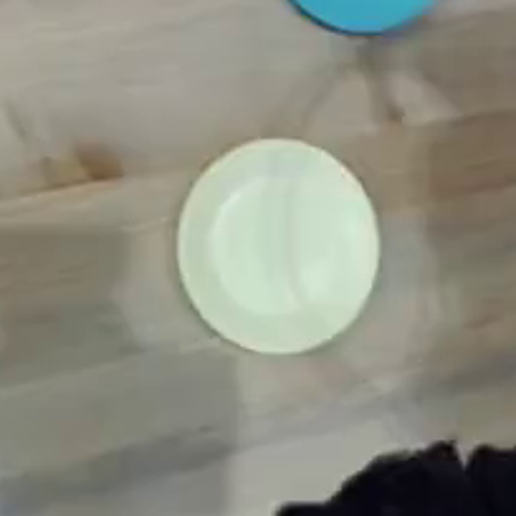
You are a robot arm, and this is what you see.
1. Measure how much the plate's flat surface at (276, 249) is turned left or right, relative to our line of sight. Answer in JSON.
{"direction": "right", "degrees": 19}
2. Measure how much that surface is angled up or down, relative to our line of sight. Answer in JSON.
{"direction": "up", "degrees": 3}
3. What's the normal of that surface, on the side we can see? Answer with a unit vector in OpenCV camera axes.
x=0.31, y=-0.04, z=-0.95
